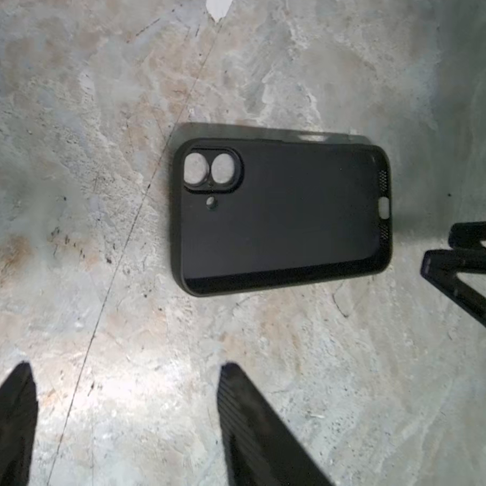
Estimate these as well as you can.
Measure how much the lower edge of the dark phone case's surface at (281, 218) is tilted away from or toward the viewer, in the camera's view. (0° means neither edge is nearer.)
4 degrees away from the viewer.
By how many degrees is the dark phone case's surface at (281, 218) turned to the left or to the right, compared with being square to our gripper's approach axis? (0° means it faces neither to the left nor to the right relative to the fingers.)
21 degrees to the right.
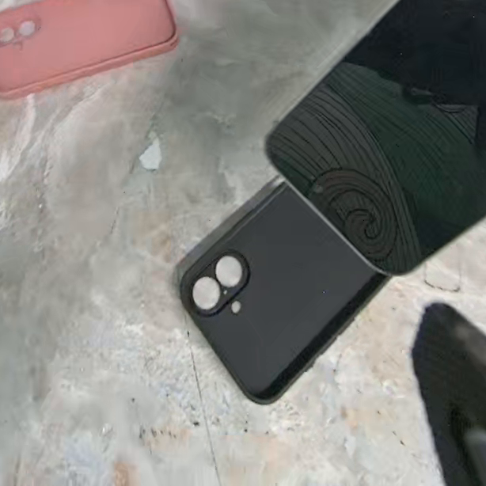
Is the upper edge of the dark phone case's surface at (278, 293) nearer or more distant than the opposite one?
More distant.
